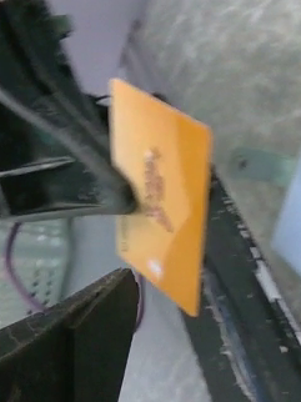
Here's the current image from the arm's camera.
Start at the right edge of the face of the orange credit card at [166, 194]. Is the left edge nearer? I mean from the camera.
no
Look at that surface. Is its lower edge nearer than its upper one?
no
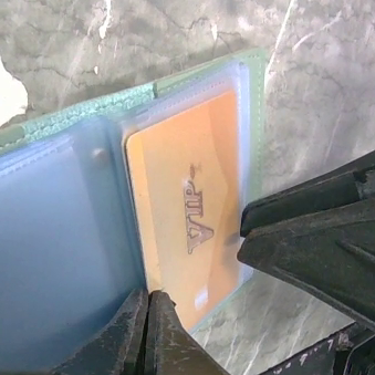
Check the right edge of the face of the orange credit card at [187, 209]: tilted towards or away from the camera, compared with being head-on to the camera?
away
